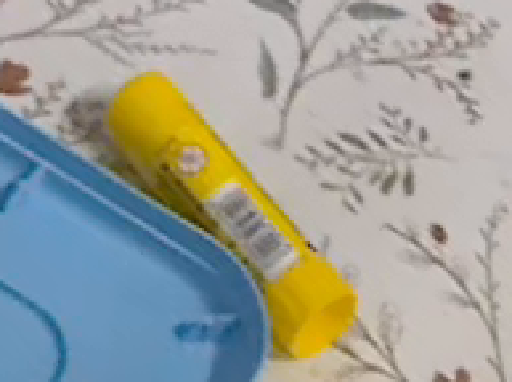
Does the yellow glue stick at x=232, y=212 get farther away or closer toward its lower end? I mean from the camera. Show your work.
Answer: Ends: lower x=344, y=334; upper x=121, y=90
Axis, upper to lower (right, down, forward): [0.63, 0.64, -0.43]
Result: Closer
